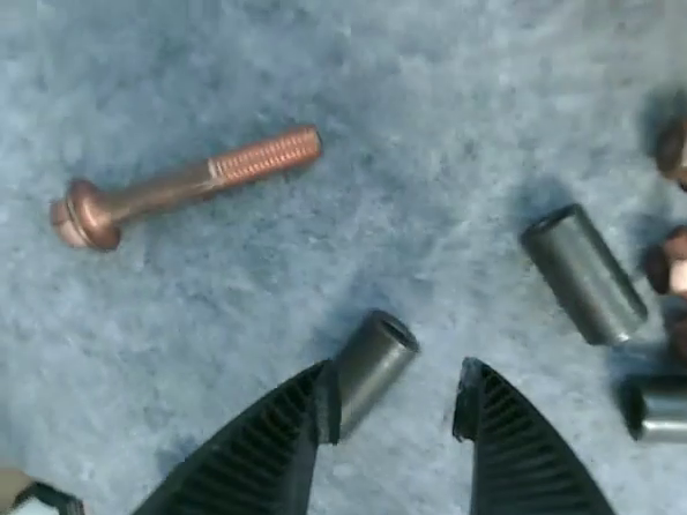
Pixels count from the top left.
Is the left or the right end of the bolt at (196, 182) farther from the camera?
The left end
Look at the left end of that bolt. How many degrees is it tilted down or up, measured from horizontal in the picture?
Down by 19°
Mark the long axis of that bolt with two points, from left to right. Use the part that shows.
(55, 230) and (320, 139)
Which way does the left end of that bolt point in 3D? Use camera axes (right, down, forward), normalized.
(-0.94, 0.30, 0.15)
